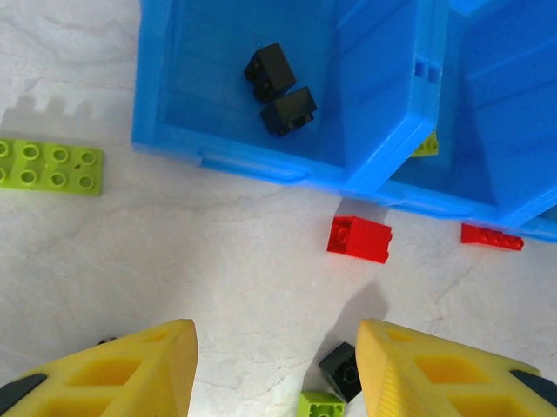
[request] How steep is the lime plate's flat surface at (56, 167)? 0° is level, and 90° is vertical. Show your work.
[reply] Normal (right, down, forward): [0.36, -0.05, -0.93]
Up: [0.36, -0.04, -0.93]
Result: 1°.
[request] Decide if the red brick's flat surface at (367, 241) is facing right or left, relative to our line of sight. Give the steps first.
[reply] Normal (right, down, forward): [0.34, -0.02, -0.94]
Result: Right.
